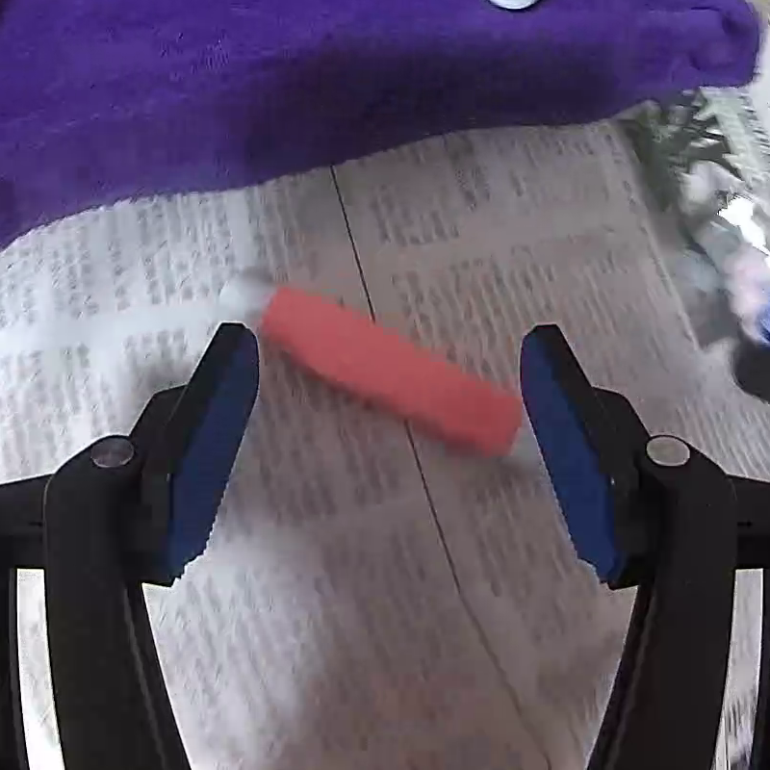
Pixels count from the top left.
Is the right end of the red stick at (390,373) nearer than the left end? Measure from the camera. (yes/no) no
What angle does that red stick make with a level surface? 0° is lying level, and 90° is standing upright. 1 deg
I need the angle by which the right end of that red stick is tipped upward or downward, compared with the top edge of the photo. down by 28 deg
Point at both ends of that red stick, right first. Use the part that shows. (516,437) and (267,303)
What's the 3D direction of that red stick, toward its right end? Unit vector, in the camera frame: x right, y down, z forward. [0.86, 0.47, 0.22]
